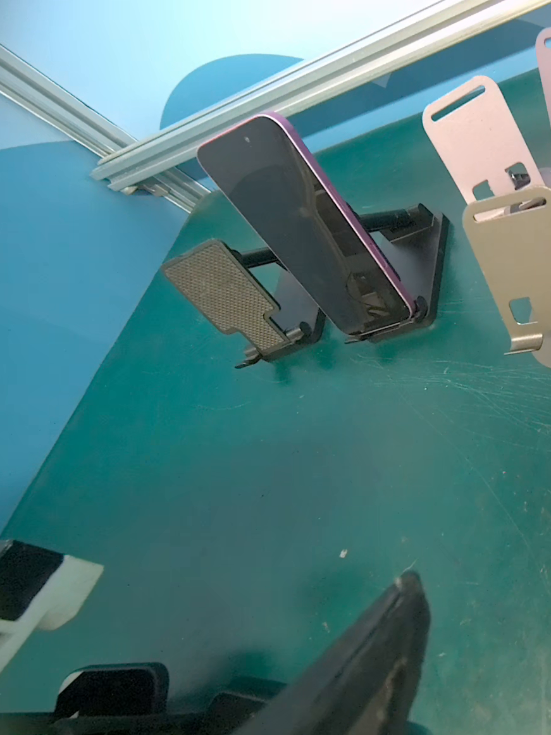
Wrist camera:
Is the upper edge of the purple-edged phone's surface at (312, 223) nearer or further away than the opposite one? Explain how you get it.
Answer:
Normal (right, down, forward): (-0.52, 0.66, -0.53)
Result: nearer
